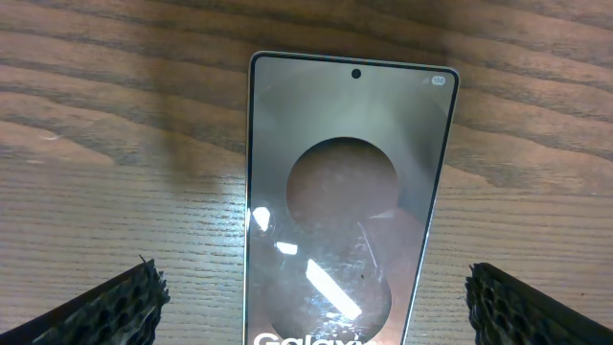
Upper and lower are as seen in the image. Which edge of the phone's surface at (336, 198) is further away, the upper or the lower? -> The lower edge.
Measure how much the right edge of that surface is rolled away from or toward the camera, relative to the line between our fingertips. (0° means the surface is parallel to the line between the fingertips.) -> Away from the camera by 3 degrees.
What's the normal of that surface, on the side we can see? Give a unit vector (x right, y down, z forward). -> (0.04, 0.30, -0.95)
